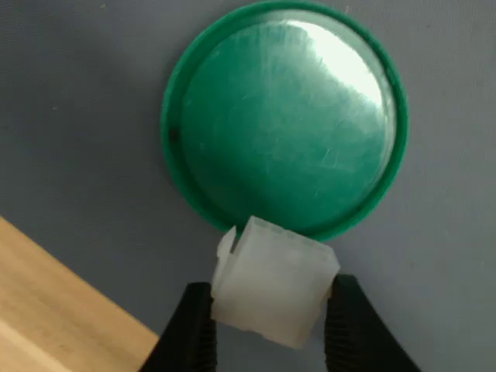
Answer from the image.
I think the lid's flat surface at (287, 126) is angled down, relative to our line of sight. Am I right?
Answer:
yes
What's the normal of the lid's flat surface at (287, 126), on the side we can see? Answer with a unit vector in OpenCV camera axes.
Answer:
(-0.06, 0.30, -0.95)
